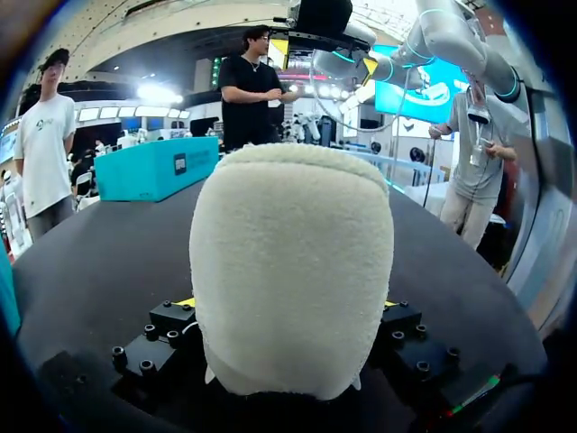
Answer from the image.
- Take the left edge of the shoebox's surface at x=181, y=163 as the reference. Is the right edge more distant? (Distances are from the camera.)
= Yes.
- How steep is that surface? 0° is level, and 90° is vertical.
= 89 degrees.
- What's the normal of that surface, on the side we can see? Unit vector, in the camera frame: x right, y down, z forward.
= [1.00, 0.06, -0.06]
